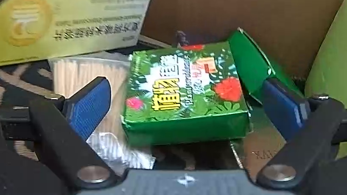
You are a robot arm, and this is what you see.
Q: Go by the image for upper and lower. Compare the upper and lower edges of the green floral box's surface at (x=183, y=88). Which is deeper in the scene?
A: upper
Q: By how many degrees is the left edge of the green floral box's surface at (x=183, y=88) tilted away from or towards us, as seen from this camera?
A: away by 3°
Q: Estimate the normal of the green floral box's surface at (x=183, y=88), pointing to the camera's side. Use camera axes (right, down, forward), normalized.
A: (-0.06, -0.64, -0.76)
